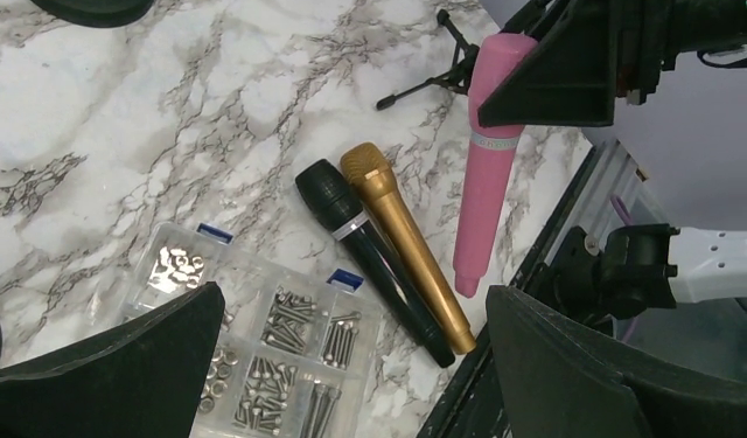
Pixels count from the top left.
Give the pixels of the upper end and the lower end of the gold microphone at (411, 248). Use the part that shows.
(353, 148) and (471, 350)

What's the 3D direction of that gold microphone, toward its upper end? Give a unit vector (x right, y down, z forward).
(-0.50, -0.86, -0.07)

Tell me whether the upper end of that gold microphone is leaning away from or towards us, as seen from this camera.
towards

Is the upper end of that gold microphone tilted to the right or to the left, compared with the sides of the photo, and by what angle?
30 degrees left

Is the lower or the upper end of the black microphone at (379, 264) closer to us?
upper

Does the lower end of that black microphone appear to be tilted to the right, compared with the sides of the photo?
yes

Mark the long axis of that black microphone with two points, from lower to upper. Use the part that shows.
(451, 364) and (310, 166)

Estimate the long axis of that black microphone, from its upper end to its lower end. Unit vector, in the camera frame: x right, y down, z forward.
(0.57, 0.81, 0.14)

